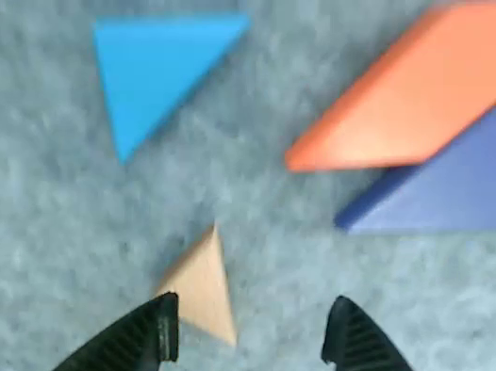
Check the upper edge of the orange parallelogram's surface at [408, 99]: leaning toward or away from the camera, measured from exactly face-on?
Toward
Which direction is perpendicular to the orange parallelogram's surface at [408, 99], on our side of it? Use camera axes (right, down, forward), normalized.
[0.04, 0.46, -0.89]
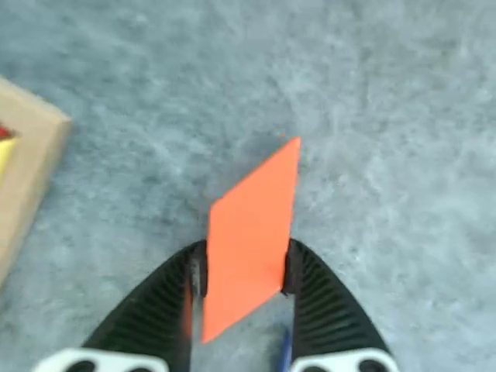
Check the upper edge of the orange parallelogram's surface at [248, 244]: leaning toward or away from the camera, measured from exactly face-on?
Toward
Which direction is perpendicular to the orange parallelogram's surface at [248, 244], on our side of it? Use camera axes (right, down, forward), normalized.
[0.03, 0.30, -0.95]
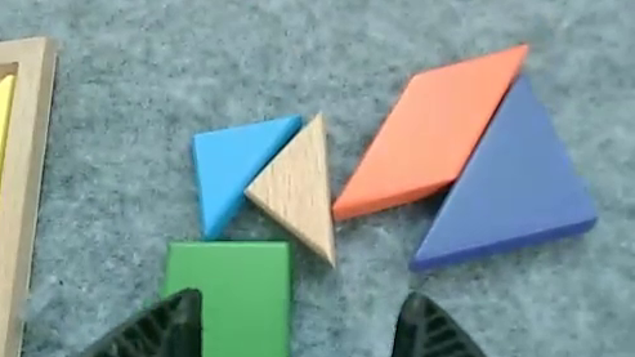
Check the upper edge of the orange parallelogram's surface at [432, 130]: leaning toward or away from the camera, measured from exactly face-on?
Away
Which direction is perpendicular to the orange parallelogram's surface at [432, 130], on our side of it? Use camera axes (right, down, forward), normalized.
[-0.08, -0.42, -0.91]
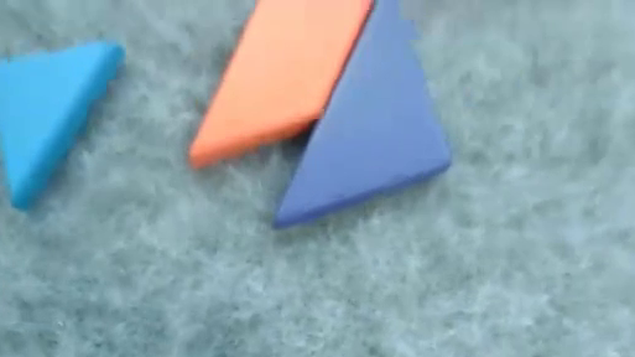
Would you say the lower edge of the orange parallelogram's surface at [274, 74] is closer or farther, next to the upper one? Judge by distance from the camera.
Closer
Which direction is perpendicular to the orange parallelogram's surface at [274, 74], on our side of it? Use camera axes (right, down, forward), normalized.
[0.08, -0.24, -0.97]
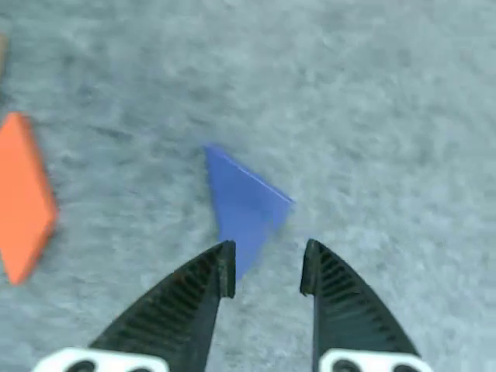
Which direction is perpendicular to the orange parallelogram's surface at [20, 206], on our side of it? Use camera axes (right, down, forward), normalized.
[-0.03, 0.08, -1.00]
